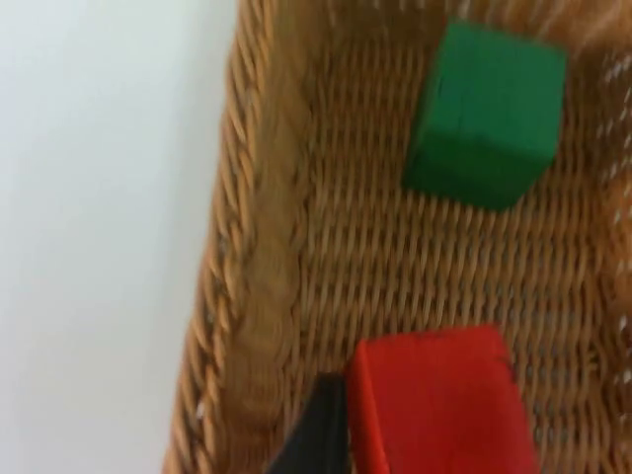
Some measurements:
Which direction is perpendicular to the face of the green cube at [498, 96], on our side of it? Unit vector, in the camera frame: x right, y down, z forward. x=0.07, y=-0.32, z=-0.94
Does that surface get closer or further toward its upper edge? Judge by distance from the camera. further
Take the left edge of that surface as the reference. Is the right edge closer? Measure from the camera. no
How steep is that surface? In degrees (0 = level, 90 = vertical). 2 deg
